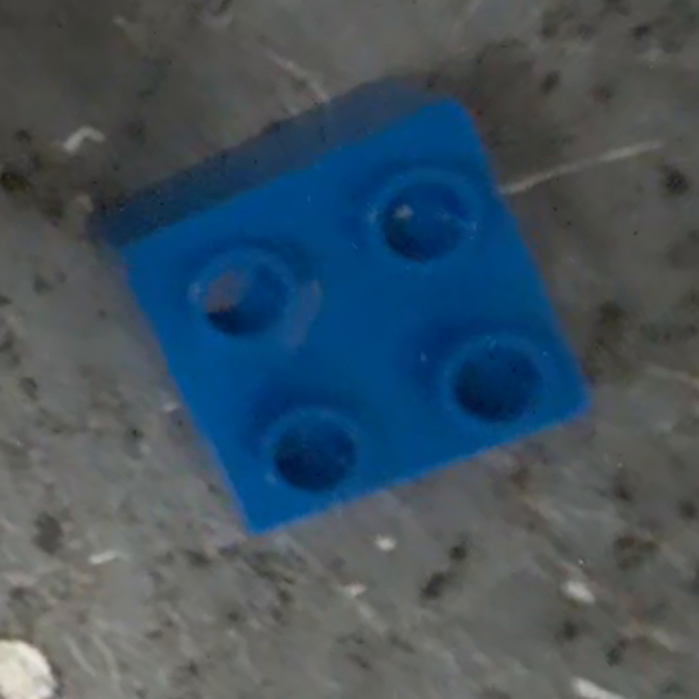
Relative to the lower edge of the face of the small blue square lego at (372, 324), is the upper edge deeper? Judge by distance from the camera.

No.

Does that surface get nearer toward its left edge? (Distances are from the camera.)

Yes.

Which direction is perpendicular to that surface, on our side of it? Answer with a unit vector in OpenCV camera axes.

[0.27, 0.23, -0.94]

